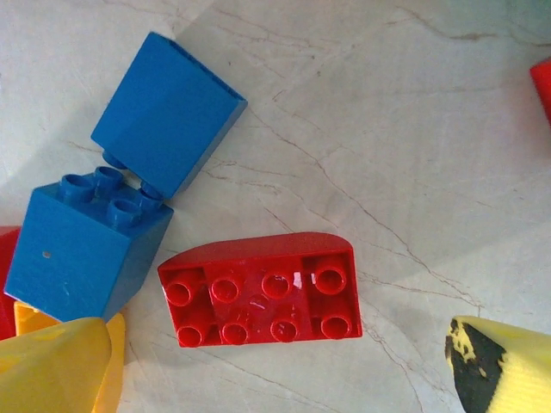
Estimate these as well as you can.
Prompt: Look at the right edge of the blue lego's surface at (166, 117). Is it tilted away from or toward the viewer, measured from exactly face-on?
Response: toward

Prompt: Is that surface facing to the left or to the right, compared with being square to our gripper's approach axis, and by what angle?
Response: left by 7 deg

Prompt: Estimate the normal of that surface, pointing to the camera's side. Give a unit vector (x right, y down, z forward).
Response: x=-0.12, y=0.28, z=-0.95

